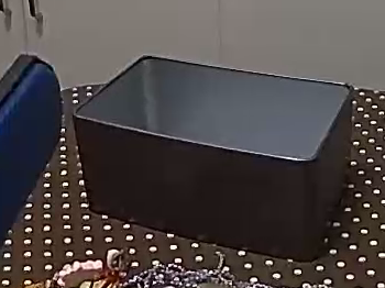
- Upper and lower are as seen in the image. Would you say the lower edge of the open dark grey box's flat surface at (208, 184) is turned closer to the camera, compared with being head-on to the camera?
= no
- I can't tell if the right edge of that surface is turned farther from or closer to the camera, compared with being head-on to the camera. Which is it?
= closer to the camera
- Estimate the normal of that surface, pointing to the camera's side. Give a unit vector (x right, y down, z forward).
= (-0.41, 0.50, -0.77)
